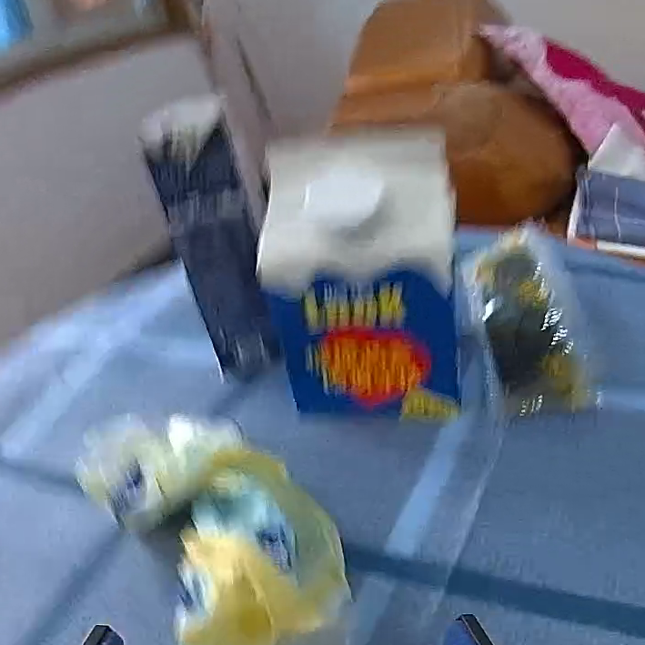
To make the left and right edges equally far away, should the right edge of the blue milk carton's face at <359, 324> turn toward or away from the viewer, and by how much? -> turn it away from the viewer by 9°
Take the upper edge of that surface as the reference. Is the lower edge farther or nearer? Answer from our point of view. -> farther
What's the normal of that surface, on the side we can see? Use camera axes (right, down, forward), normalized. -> [-0.18, 0.50, -0.84]
